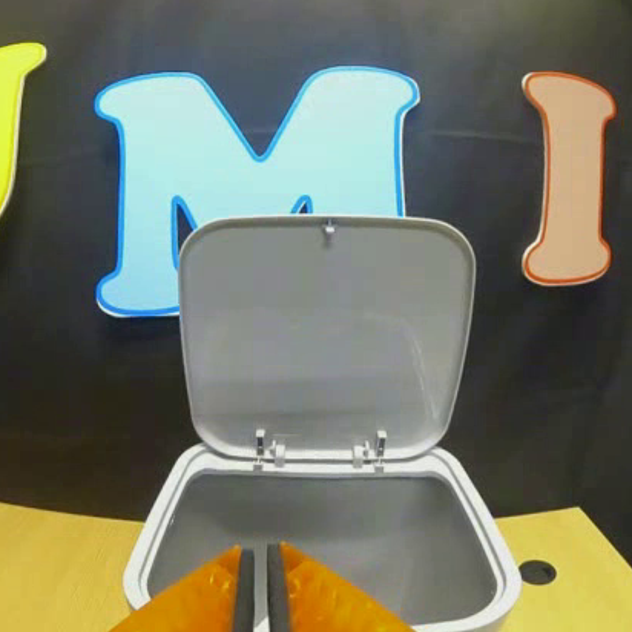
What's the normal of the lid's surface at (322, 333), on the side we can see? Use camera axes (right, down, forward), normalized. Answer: x=0.04, y=0.35, z=-0.93
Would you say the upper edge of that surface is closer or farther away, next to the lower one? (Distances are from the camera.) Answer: closer
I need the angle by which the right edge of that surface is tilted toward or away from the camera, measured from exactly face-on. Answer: 3° away
